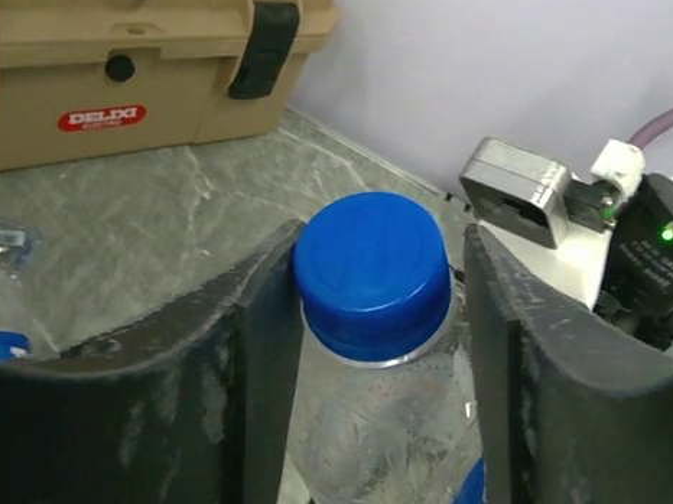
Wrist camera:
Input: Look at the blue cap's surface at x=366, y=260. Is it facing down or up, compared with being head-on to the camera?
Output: up
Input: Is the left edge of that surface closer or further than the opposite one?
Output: further
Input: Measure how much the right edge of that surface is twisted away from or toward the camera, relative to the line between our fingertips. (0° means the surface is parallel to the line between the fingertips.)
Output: 4° toward
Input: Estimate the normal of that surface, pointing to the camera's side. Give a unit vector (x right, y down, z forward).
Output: (-0.16, -0.54, -0.83)
